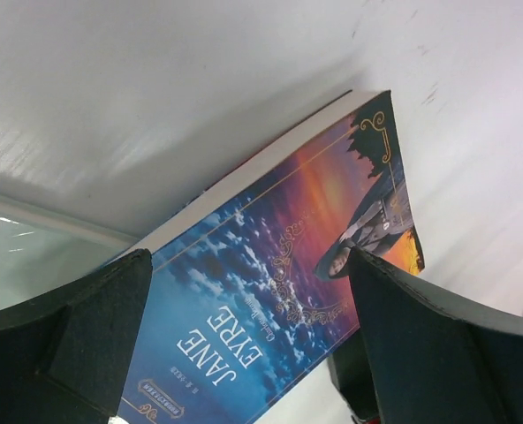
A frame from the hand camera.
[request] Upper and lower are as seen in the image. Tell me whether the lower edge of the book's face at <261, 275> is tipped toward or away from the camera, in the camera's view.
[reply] away
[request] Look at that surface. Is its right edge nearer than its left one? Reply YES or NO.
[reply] NO
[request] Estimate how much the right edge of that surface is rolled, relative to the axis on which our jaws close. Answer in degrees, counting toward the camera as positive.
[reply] -29
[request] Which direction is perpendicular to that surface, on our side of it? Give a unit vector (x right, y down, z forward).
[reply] (0.50, 0.33, -0.80)
